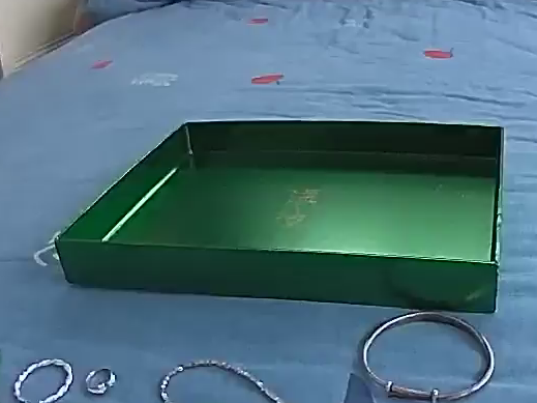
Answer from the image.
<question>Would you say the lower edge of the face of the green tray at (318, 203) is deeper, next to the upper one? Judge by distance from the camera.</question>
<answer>no</answer>
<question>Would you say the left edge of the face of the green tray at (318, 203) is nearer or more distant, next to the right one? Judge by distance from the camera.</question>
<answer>more distant</answer>
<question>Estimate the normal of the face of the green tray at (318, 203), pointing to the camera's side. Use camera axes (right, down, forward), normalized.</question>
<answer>(-0.13, -0.87, -0.47)</answer>
